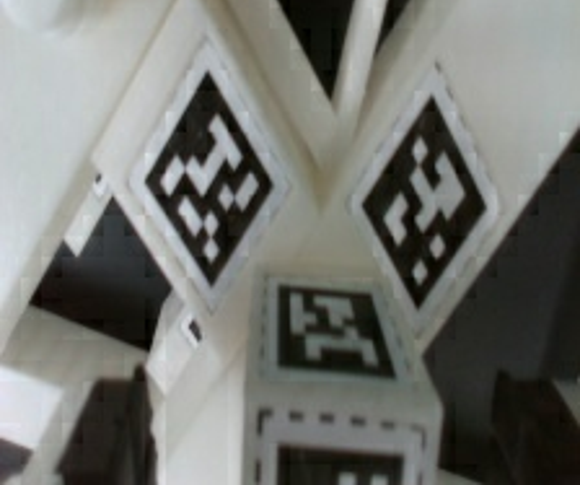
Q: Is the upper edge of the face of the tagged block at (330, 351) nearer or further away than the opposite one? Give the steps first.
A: Normal (right, down, forward): (0.06, -0.94, -0.34)
Result: Further away.
